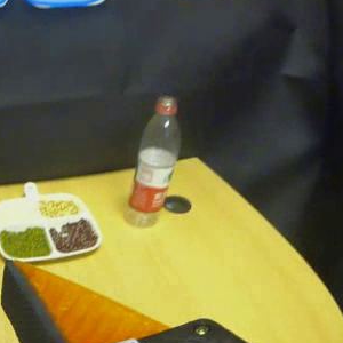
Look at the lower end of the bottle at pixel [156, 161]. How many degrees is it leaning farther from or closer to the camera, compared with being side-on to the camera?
17 deg farther.
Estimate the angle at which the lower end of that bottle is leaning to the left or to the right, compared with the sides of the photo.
13 deg left.
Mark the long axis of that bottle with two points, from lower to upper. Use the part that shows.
[138, 226] and [168, 96]
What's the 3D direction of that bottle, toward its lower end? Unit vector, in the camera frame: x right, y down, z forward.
(-0.21, 0.93, 0.31)
